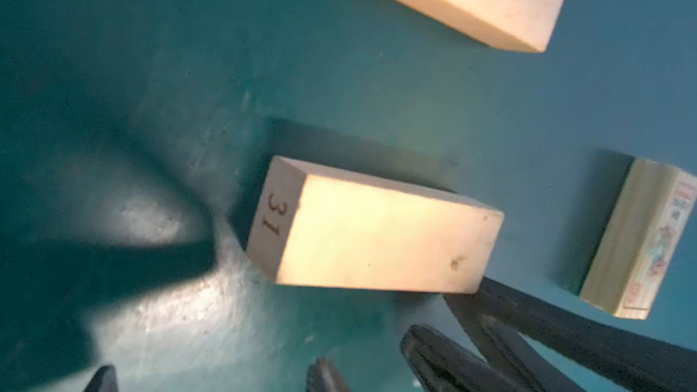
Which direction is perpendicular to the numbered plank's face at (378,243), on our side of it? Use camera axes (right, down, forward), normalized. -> (0.62, 0.37, -0.69)
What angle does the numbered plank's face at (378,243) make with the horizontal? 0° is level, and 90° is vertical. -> 1 deg
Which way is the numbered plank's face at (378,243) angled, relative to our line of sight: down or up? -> down
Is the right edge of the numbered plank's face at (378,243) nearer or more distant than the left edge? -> more distant
